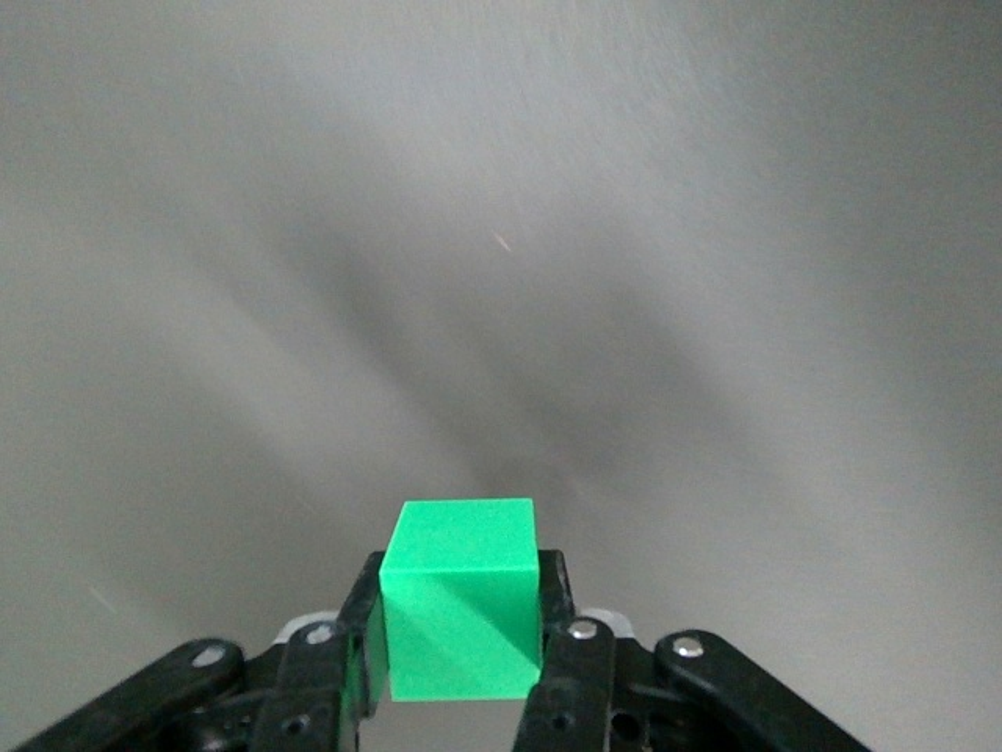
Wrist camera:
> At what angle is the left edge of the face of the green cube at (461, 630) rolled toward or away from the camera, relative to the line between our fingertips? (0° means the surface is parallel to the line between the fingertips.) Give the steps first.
Normal (right, down, forward): x=-0.03, y=0.17, z=-0.99
Line between the fingertips: x=1.00, y=-0.02, z=-0.01
Result: Away from the camera by 1 degree.
